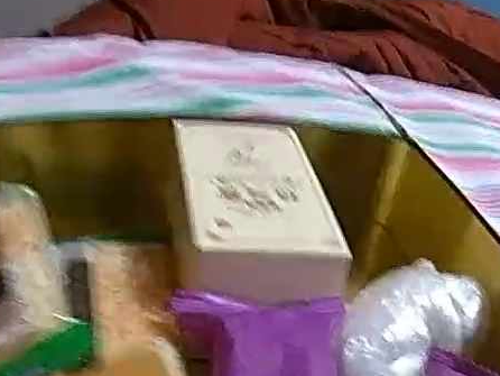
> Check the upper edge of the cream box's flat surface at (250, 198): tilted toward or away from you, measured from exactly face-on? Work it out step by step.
Normal (right, down, forward): [0.14, -0.85, -0.50]
Result: Away
